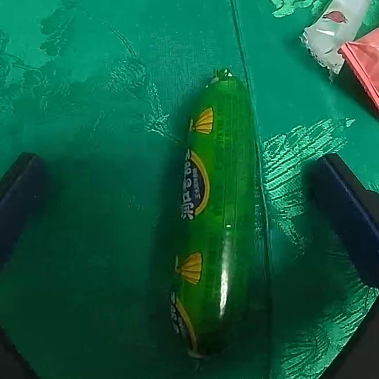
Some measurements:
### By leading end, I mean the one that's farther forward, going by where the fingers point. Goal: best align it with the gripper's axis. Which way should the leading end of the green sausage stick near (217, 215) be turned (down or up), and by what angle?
turn it 39° down

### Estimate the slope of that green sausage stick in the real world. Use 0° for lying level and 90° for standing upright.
0°

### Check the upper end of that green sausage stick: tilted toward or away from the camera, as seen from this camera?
away from the camera

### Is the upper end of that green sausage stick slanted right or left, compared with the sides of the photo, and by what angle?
5° right

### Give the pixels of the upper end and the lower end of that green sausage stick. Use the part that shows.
(226, 69) and (199, 357)

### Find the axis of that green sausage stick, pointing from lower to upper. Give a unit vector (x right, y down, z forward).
[0.11, -0.97, 0.23]

